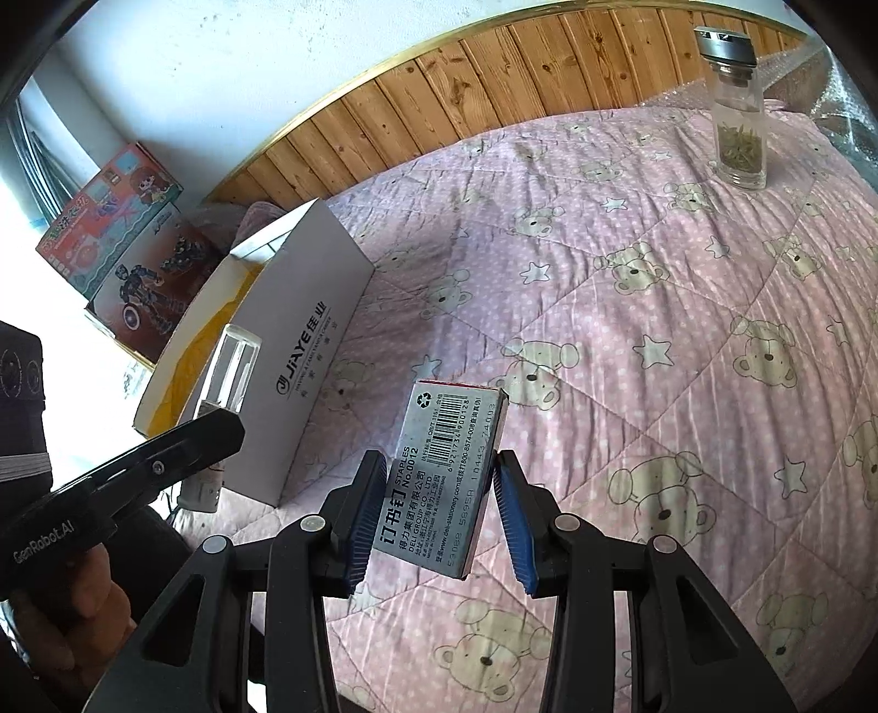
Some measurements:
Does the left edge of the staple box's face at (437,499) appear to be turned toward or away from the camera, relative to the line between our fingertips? away
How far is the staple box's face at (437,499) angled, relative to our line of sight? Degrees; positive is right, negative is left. -24
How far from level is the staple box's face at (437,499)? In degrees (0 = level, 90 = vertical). 14 deg
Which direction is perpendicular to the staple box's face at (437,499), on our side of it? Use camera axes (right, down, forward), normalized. (-0.40, -0.36, -0.84)
